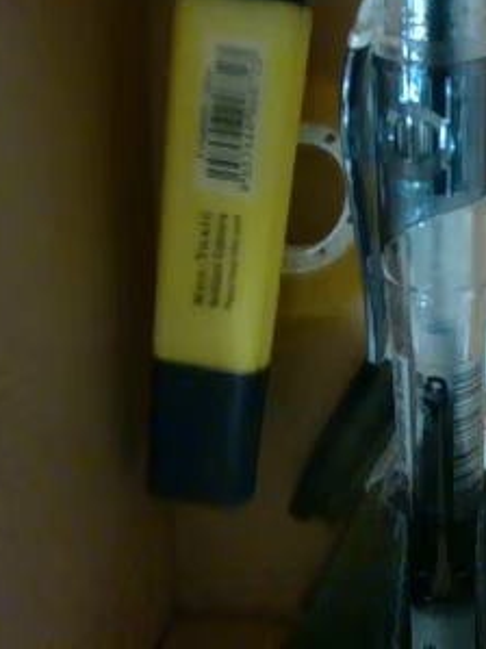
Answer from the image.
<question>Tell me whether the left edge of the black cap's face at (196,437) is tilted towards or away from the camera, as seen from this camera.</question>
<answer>away</answer>
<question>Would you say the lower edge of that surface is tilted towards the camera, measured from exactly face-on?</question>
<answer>no</answer>
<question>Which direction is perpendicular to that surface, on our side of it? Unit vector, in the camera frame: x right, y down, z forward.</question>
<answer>x=-0.24, y=0.35, z=-0.91</answer>
